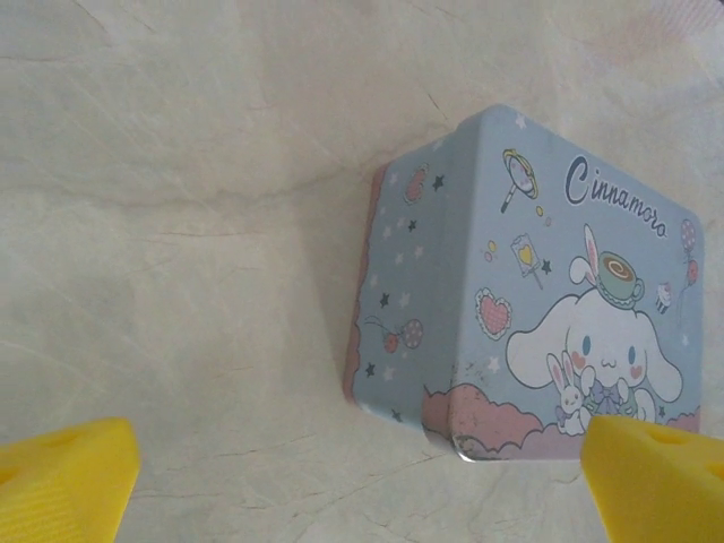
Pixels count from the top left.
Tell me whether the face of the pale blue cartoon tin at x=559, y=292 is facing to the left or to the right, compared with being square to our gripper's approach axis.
right
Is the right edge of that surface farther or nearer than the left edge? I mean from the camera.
farther
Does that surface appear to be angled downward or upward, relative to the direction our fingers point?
up
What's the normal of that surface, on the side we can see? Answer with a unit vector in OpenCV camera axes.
(0.52, -0.06, -0.85)
